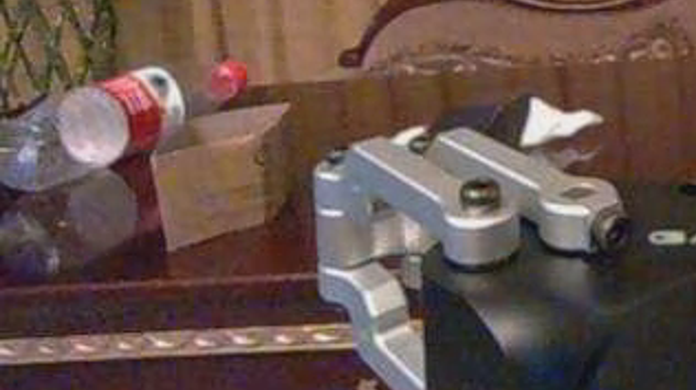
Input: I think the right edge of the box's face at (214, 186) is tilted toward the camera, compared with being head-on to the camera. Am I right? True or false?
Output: False
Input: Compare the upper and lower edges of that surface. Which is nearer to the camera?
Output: The upper edge
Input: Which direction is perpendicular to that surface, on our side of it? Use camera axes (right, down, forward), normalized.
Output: x=0.29, y=0.36, z=-0.89
